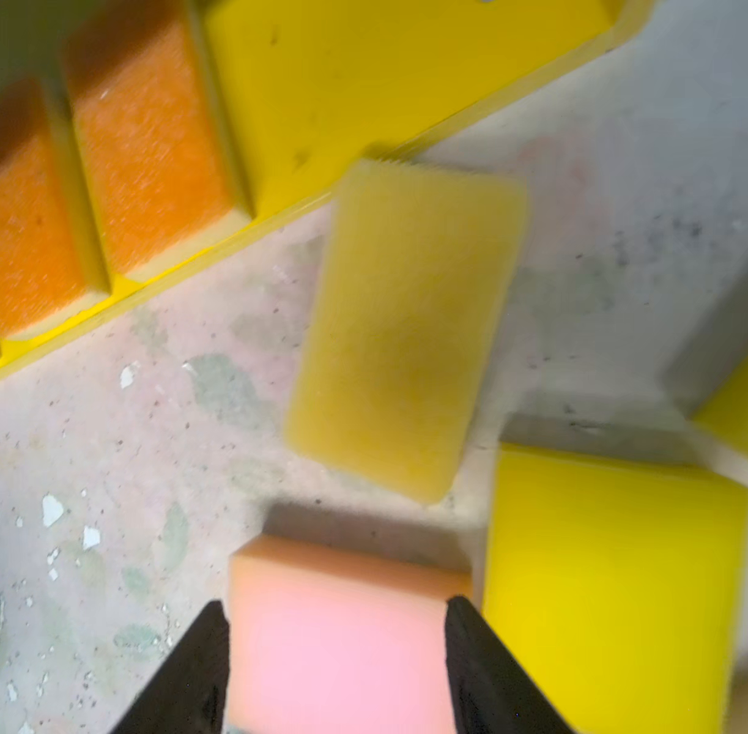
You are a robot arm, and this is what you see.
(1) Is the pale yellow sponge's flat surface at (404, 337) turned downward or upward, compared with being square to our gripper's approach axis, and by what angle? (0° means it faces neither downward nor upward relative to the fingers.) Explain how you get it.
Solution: Normal (right, down, forward): x=-0.18, y=0.01, z=-0.98
Fingers: x=-0.10, y=-0.42, z=0.90
Result: 24 degrees up
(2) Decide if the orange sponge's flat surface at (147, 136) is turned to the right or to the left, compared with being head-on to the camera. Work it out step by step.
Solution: Normal (right, down, forward): x=-0.25, y=0.03, z=-0.97
Result: left
